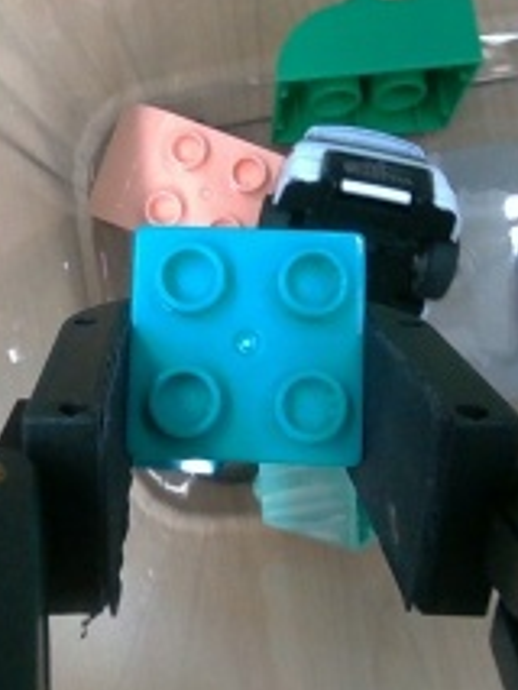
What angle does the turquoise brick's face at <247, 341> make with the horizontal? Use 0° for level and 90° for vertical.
5 degrees
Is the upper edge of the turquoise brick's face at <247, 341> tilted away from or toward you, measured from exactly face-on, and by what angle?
3 degrees away
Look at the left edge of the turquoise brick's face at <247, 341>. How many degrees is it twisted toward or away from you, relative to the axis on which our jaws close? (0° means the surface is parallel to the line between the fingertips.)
3 degrees away
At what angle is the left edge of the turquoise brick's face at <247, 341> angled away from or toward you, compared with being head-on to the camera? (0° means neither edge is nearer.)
4 degrees toward
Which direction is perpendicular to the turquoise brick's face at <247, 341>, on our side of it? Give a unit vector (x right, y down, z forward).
(0.08, -0.04, -1.00)
